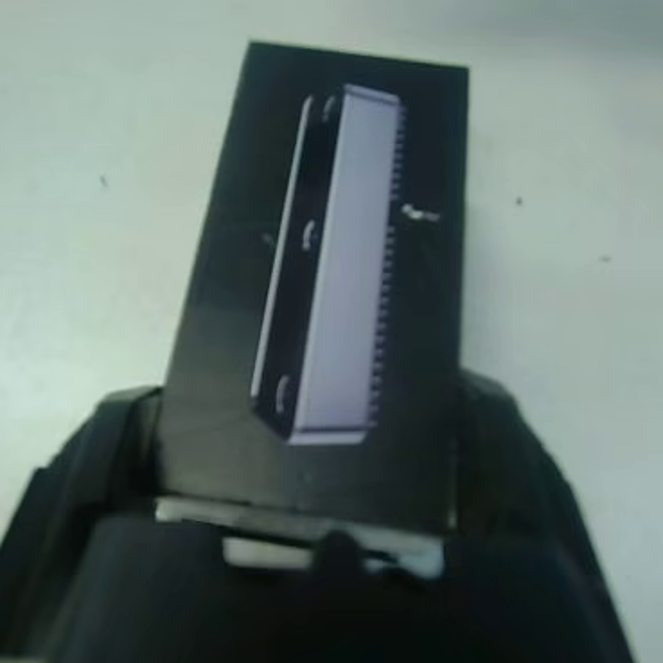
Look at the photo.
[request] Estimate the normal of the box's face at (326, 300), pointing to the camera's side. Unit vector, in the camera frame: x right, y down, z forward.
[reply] (0.06, -0.48, -0.88)
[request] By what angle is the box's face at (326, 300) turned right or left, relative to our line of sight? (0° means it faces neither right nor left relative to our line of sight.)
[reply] Right by 3 degrees.
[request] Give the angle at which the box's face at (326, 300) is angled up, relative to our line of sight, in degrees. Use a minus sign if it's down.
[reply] 32
